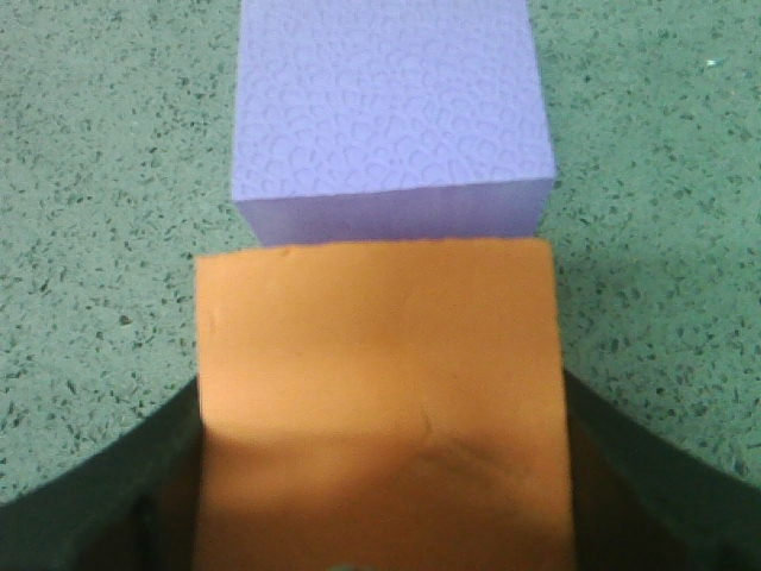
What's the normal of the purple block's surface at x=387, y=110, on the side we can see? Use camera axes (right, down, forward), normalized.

[-0.10, -0.34, -0.93]

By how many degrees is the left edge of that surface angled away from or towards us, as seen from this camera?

6° away

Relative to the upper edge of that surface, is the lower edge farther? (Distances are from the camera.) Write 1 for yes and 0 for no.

0

